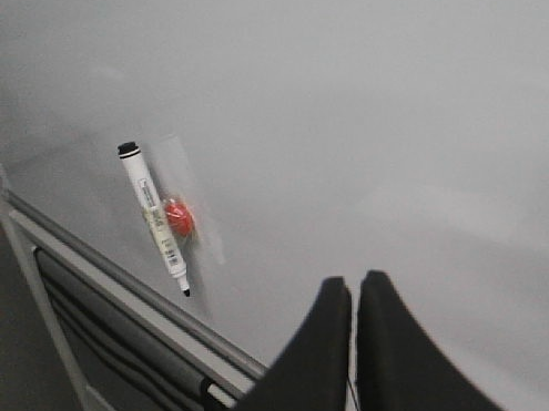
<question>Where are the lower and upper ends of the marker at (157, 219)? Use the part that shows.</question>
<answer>(187, 295) and (126, 142)</answer>
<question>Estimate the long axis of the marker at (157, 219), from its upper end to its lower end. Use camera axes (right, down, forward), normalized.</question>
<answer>x=0.27, y=0.88, z=0.38</answer>
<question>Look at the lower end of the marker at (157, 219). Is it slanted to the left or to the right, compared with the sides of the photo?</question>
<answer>Right</answer>
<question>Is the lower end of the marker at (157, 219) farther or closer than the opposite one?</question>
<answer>Farther</answer>
